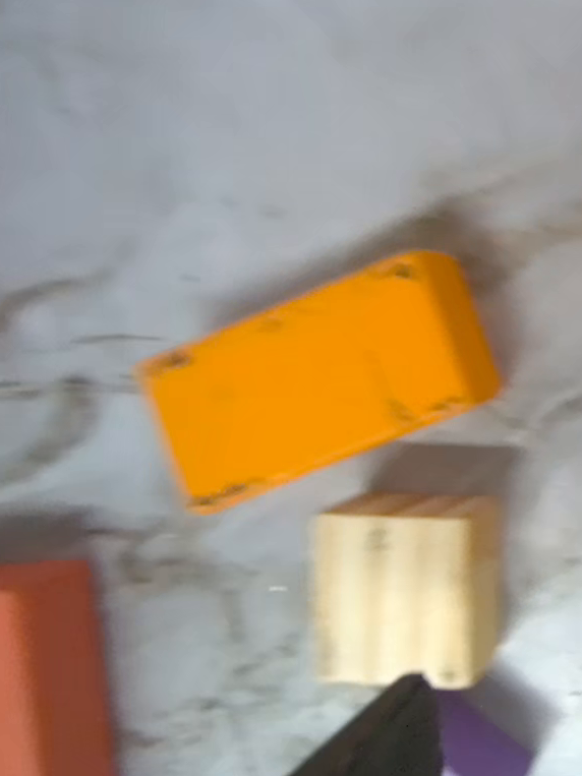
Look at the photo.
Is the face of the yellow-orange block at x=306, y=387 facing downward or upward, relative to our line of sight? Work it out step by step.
Normal (right, down, forward): x=-0.61, y=0.13, z=-0.78
Result: downward
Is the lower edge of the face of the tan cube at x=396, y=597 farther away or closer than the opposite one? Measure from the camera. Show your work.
Normal (right, down, forward): x=-0.62, y=0.12, z=-0.78
Result: farther away
